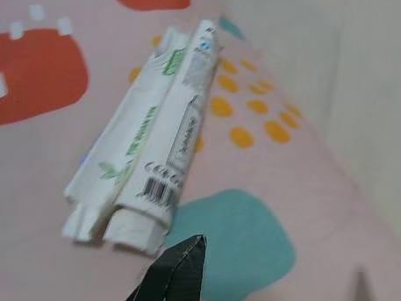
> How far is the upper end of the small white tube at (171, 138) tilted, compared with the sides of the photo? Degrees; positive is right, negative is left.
20
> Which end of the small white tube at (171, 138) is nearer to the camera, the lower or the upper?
lower
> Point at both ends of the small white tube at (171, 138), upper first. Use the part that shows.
(213, 22) and (131, 250)
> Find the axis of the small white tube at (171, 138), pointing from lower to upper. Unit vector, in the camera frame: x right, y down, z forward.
[0.22, -0.75, 0.62]
